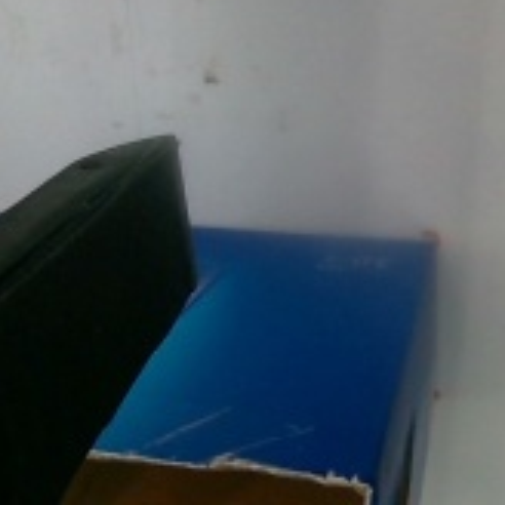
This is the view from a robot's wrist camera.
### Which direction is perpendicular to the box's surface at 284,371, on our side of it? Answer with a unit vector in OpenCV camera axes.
(-0.08, -0.89, -0.45)

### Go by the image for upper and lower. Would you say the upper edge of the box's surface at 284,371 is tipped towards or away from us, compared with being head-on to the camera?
Away

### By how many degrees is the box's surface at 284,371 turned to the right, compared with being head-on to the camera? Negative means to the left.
-7

